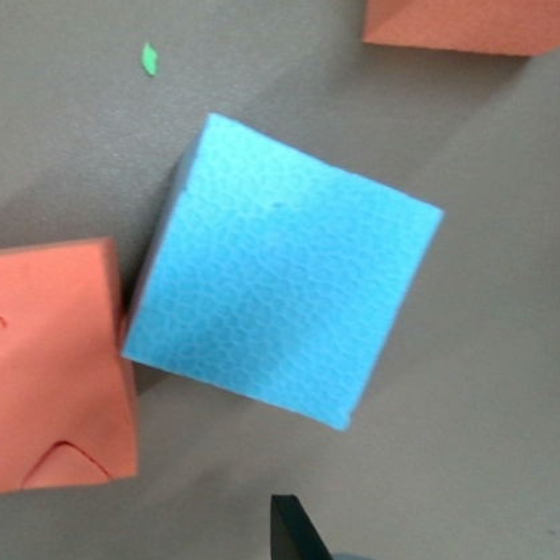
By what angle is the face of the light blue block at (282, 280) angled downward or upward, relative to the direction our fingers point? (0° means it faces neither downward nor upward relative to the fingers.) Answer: 3 degrees downward
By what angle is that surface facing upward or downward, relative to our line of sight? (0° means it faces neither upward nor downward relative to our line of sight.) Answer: 6 degrees downward
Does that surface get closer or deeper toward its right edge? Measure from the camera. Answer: deeper
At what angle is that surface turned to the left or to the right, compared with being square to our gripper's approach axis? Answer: 1 degree to the right
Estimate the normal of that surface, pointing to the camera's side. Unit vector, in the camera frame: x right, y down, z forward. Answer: (0.26, 0.10, -0.96)
